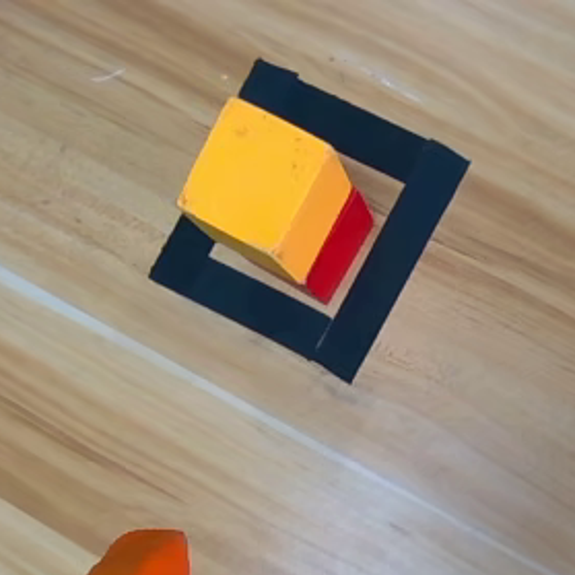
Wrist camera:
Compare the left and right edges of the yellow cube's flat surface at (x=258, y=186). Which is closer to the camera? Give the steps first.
Normal (right, down, forward): (-0.25, -0.24, -0.94)
Result: Right
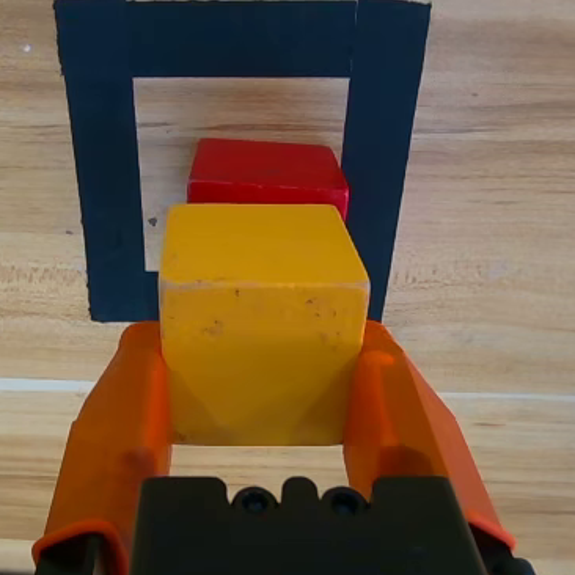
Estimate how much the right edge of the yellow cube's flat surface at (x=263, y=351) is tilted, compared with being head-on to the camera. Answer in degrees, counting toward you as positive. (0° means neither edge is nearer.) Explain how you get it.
Normal (right, down, forward): (0.08, 0.47, -0.88)
Result: -3
